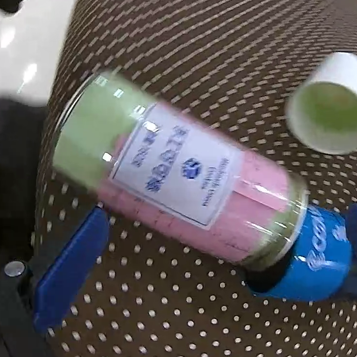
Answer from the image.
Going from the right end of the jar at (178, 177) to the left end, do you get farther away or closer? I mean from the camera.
closer
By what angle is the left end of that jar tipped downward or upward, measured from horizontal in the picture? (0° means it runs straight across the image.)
29° up
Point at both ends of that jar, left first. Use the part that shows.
(65, 108) and (295, 237)
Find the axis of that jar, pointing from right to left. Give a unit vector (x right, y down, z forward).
(-0.87, -0.48, -0.13)
